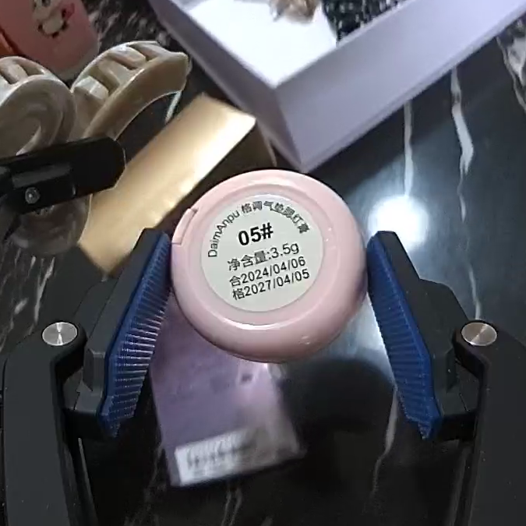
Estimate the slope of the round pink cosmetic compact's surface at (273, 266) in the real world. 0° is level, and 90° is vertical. 13°.
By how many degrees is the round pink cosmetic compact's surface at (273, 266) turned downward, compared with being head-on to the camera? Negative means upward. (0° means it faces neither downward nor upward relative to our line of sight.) -15
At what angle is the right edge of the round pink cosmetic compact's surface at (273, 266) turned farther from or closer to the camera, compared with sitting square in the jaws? Closer by 11°.
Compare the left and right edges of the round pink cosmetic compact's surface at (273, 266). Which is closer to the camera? Right.
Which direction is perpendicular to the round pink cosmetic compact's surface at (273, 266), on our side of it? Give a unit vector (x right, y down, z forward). [-0.19, -0.27, -0.94]
